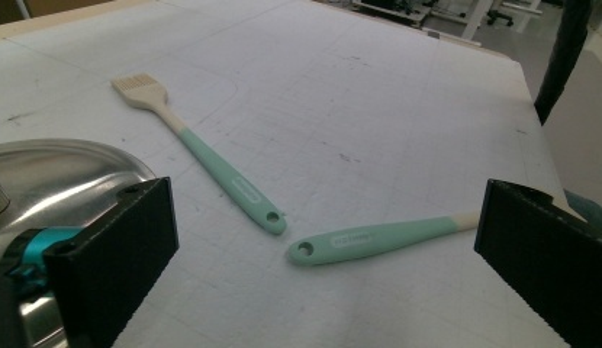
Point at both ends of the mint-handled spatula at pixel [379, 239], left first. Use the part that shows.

[288, 257] and [481, 218]

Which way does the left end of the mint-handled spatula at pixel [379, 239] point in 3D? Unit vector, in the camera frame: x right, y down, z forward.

x=-0.92, y=0.09, z=-0.37

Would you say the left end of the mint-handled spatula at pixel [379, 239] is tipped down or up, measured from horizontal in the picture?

Down.

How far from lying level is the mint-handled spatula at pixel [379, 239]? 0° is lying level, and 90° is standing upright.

2°.

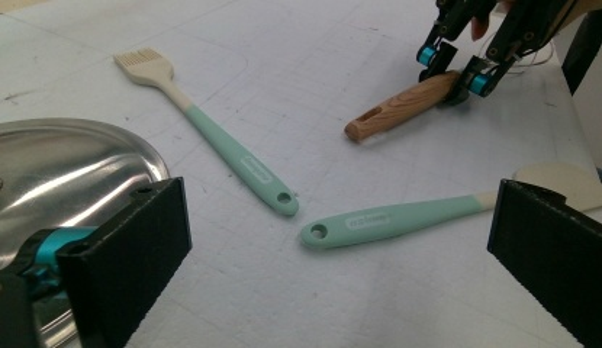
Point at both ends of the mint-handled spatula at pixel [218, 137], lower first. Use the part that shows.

[294, 213] and [127, 45]

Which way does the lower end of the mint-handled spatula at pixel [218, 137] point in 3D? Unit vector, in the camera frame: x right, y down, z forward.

x=0.65, y=0.59, z=-0.48

